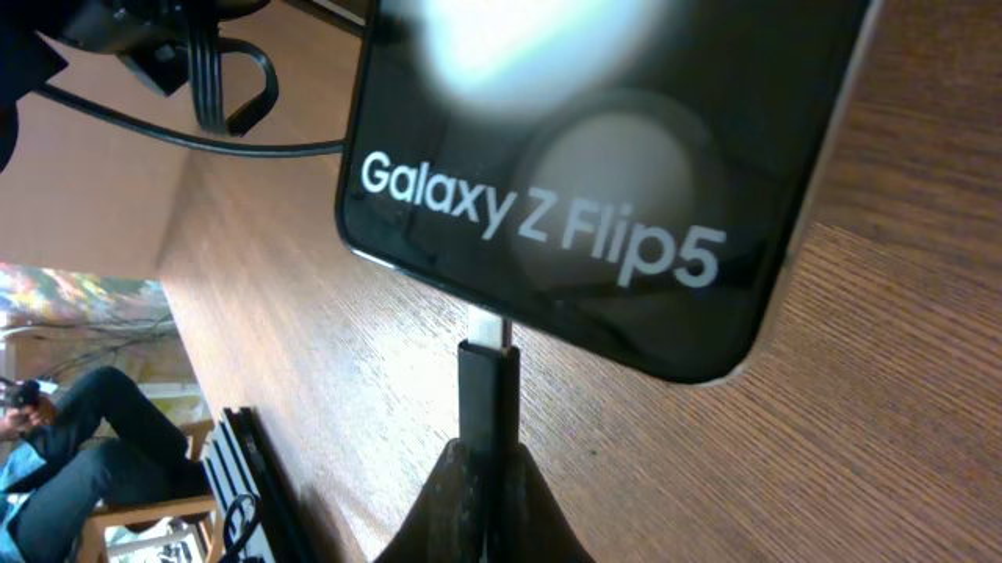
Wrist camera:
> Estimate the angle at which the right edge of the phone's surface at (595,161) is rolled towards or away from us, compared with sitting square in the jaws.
30° towards
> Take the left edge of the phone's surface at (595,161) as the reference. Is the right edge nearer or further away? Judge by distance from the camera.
nearer
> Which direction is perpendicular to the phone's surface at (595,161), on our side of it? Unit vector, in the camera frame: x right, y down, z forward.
x=-0.49, y=0.06, z=-0.87
